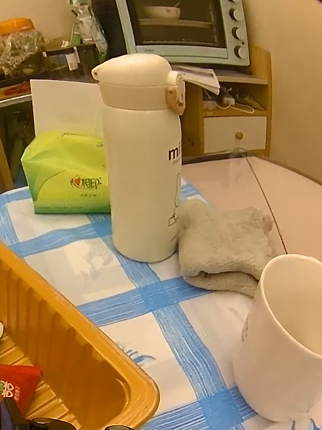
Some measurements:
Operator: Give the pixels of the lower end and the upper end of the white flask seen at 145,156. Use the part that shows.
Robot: 140,261 and 138,53
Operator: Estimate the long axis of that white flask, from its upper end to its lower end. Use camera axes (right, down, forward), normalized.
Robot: [-0.10, 0.84, 0.53]
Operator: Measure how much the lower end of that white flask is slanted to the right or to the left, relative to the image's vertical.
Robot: 1° right
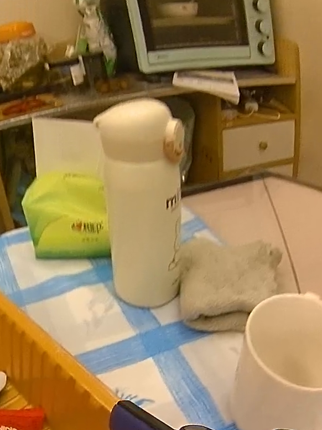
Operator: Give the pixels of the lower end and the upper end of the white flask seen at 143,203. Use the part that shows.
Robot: 143,307 and 136,99
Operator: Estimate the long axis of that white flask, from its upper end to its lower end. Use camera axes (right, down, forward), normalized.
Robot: [-0.01, 0.88, 0.47]
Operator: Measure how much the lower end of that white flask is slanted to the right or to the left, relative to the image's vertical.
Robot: 2° right
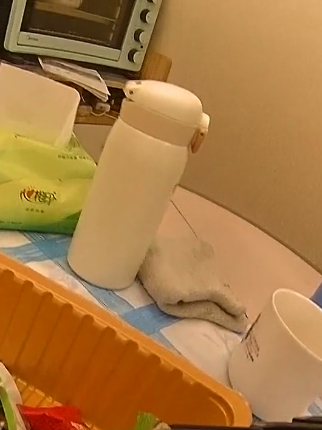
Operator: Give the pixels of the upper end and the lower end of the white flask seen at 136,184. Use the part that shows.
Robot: 179,87 and 90,282
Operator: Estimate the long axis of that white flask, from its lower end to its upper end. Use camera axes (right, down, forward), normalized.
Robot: [0.44, -0.83, -0.35]
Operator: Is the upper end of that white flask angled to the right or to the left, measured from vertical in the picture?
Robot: right
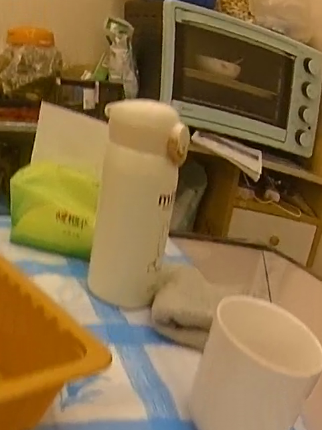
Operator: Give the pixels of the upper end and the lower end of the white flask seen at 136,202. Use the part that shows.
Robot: 149,99 and 116,305
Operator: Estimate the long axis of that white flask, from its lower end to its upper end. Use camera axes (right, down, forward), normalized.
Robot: [0.23, -0.93, -0.30]
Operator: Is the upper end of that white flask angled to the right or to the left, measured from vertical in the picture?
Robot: right
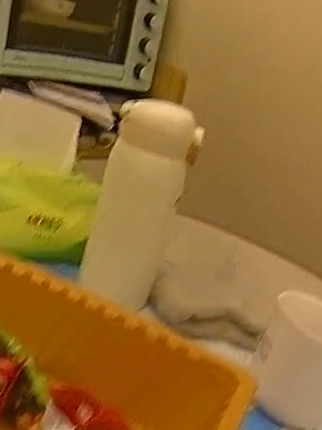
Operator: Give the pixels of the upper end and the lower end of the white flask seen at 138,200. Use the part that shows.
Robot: 163,99 and 109,301
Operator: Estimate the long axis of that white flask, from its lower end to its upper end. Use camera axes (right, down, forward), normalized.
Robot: [0.29, -0.91, -0.29]
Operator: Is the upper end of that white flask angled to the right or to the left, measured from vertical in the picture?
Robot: right
